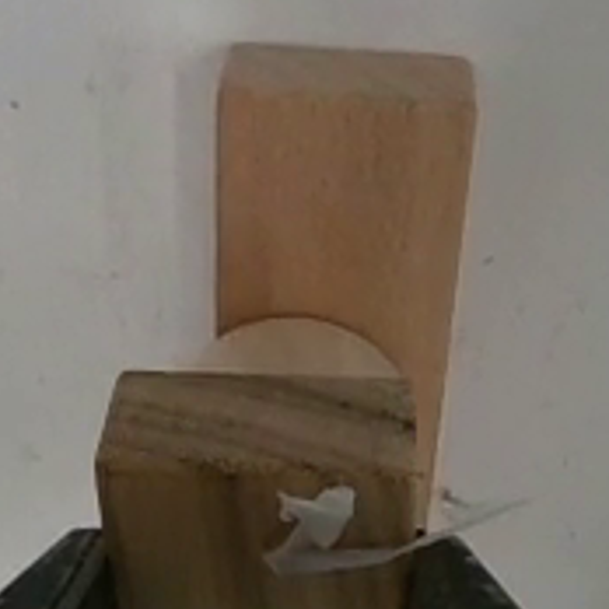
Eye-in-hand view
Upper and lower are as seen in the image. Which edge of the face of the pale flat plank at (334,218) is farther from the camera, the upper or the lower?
Lower
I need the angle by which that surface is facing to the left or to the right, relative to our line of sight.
3 degrees left
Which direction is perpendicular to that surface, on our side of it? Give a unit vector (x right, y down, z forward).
(-0.06, 0.50, -0.86)
